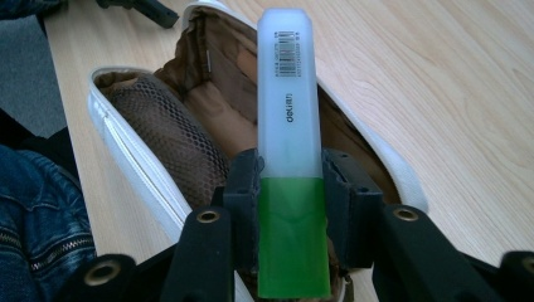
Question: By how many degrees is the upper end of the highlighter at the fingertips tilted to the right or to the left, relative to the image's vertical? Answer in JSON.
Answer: {"direction": "left", "degrees": 1}

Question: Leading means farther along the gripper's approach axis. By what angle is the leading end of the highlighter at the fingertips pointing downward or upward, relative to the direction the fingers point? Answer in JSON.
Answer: {"direction": "up", "degrees": 55}

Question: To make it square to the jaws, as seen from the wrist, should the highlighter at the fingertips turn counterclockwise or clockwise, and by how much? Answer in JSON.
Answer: {"turn": "none", "degrees": 0}

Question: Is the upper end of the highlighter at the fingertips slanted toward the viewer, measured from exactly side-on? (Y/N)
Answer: N

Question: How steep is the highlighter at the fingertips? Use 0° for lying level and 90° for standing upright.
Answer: 4 degrees

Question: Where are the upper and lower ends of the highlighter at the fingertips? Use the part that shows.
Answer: (287, 8) and (293, 298)

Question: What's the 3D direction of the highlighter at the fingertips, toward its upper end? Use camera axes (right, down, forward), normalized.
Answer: [0.01, -0.96, 0.29]

